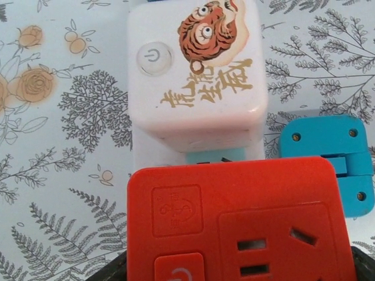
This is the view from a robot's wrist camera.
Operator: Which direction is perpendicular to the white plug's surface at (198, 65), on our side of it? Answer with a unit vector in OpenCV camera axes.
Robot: (-0.21, -0.21, -0.95)
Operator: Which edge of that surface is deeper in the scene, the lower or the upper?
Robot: the upper edge
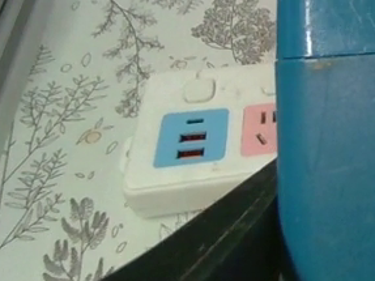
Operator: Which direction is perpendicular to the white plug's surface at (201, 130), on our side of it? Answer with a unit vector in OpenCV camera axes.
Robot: (-0.23, -0.53, -0.82)
